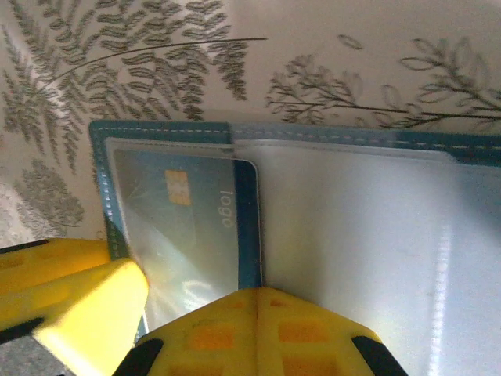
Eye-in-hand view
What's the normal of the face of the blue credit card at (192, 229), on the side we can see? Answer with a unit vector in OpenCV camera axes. [-0.48, 0.27, -0.84]
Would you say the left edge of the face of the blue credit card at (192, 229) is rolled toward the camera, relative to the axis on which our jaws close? no
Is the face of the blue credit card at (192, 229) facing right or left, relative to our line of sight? left
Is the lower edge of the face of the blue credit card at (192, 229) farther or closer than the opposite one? farther
